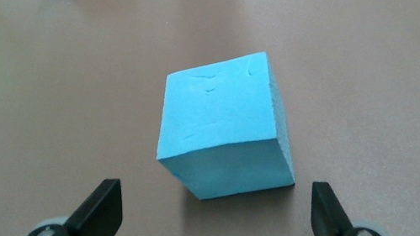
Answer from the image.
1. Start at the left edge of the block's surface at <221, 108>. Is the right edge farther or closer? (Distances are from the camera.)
closer
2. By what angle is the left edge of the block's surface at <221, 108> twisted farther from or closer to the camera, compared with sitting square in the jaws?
14° farther from the camera
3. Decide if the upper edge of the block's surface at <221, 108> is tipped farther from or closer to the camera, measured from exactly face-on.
farther from the camera
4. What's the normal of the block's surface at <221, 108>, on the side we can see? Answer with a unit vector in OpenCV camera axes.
[-0.32, -0.51, -0.80]
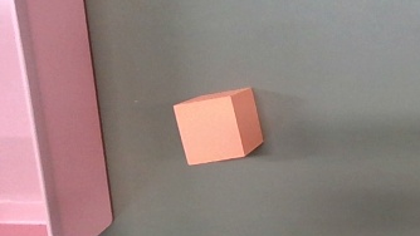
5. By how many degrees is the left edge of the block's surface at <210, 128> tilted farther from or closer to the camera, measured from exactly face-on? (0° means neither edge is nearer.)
22° farther from the camera
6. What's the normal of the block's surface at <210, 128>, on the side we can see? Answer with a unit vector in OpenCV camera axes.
[-0.37, 0.19, -0.91]
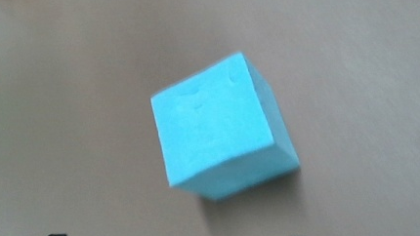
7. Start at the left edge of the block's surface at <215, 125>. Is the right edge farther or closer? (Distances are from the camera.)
closer
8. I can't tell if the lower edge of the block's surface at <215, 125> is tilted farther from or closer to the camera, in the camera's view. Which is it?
closer to the camera
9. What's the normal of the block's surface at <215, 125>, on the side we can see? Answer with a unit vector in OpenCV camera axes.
[-0.40, -0.30, -0.86]
